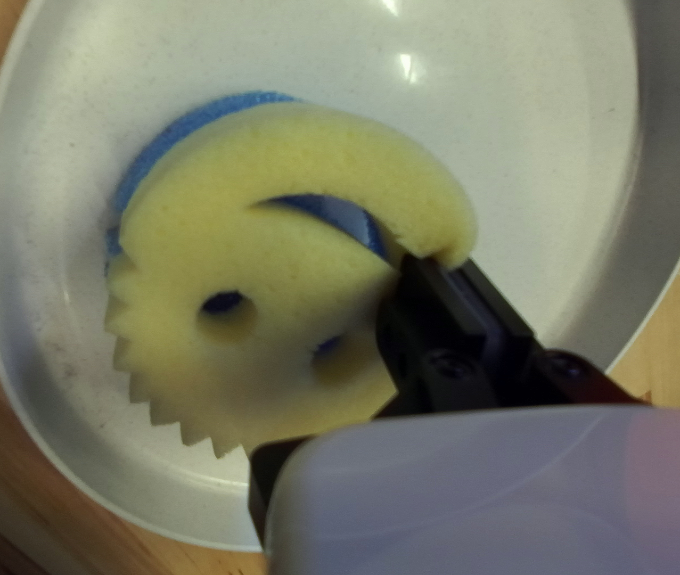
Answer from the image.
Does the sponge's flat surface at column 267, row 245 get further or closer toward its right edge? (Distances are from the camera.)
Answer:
Further
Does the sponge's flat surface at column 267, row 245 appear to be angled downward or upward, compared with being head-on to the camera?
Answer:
Down
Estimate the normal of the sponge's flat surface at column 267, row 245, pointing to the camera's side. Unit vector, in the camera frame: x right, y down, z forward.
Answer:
[0.25, 0.47, -0.84]
